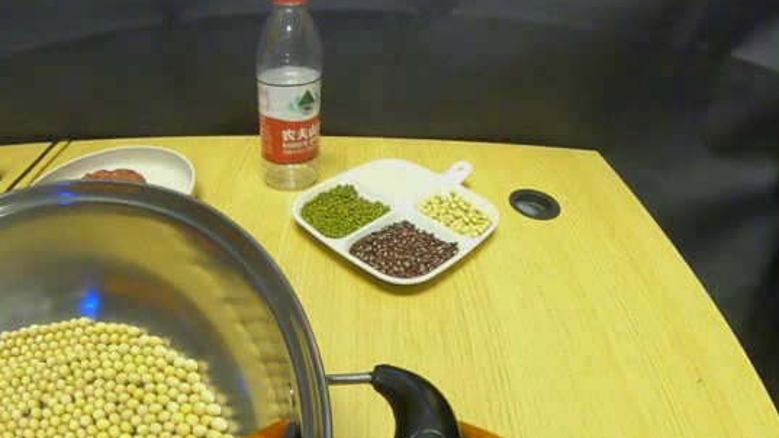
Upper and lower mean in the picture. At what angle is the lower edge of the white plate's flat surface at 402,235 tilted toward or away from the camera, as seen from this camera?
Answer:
48 degrees toward
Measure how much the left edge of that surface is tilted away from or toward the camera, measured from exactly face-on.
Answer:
6 degrees toward
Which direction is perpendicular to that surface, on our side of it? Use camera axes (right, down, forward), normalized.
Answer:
[0.05, -0.77, -0.63]
